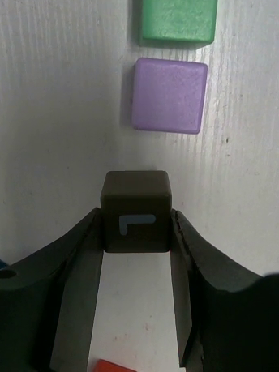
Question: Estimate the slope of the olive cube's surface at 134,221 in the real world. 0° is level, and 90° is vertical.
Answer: 2 degrees

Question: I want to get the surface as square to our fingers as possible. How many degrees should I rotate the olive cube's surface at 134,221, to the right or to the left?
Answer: Turn it 3 degrees to the left

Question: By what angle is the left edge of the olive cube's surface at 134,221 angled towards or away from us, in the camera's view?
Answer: 0 degrees

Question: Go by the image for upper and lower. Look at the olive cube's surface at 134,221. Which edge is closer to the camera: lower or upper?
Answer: The upper edge

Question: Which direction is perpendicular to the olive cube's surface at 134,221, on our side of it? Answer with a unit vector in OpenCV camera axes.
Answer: x=0.01, y=0.35, z=-0.94

